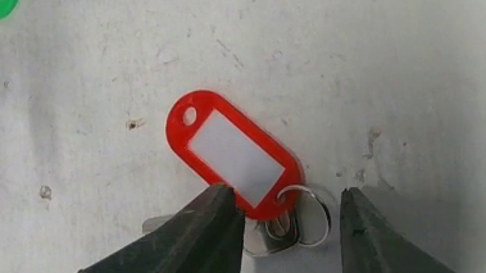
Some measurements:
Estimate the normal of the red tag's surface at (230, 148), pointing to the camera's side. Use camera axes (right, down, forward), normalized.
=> [-0.45, -0.07, -0.89]
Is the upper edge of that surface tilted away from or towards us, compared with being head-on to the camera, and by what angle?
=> Away by 4°
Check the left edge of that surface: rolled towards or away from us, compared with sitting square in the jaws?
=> Away
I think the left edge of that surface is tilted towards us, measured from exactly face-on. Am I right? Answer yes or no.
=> No
